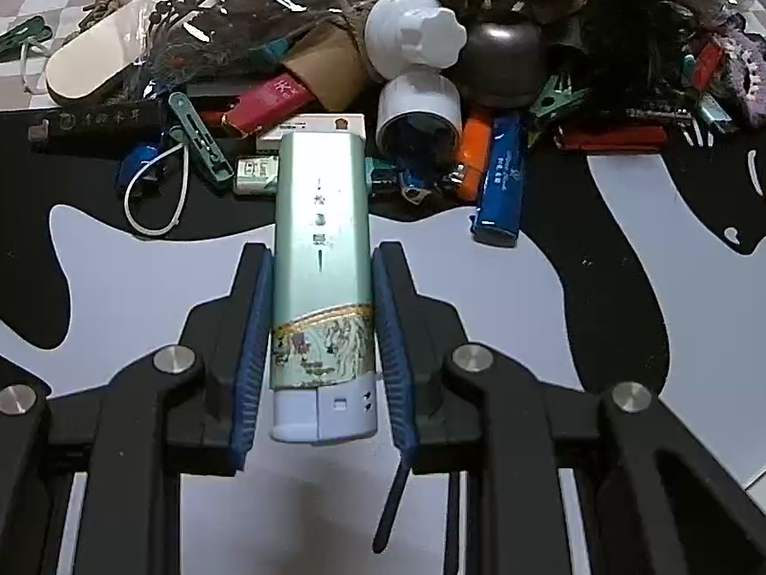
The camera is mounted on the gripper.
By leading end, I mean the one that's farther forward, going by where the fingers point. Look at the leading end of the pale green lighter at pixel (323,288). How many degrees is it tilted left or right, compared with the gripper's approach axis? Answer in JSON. {"direction": "left", "degrees": 1}
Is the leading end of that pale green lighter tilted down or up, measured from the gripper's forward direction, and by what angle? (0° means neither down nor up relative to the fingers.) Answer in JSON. {"direction": "up", "degrees": 35}
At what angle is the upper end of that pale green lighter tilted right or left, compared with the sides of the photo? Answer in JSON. {"direction": "left", "degrees": 1}
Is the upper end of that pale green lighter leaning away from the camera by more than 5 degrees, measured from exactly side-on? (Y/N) Y
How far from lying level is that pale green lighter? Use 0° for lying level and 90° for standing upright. 1 degree.
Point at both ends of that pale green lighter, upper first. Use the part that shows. (320,129) and (326,445)
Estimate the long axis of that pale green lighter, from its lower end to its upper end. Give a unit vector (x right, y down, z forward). (-0.08, -0.92, 0.38)
